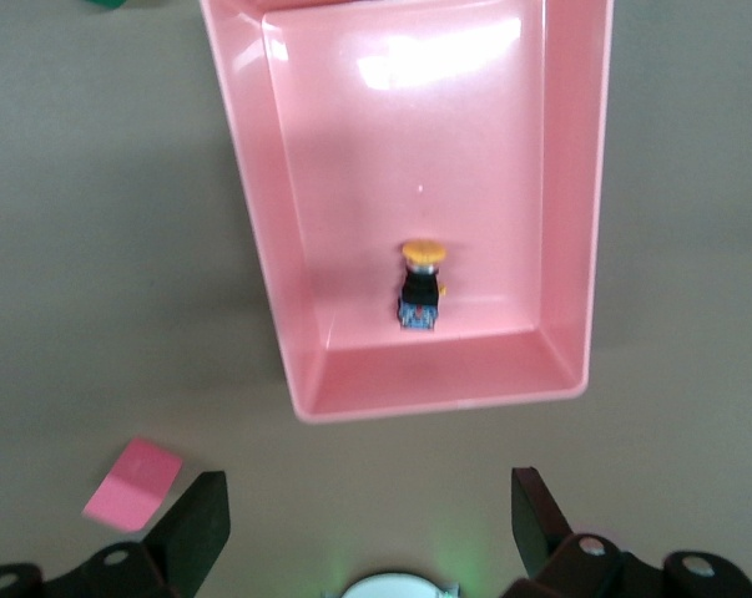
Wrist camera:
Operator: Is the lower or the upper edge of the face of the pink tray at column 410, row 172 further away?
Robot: lower
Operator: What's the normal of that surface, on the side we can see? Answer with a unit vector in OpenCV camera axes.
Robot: x=-0.03, y=0.42, z=-0.91
